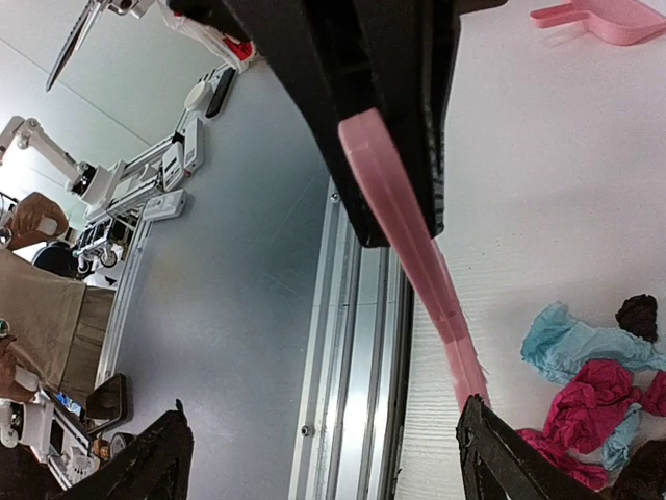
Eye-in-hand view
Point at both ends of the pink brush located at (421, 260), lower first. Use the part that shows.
(482, 407) and (350, 117)
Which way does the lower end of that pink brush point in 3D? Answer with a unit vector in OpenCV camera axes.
[0.46, 0.65, 0.61]
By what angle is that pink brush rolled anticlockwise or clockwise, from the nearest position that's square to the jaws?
anticlockwise by 28 deg
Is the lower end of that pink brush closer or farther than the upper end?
farther
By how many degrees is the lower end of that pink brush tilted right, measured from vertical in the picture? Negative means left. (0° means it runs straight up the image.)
24
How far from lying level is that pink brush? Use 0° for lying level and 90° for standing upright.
72 deg
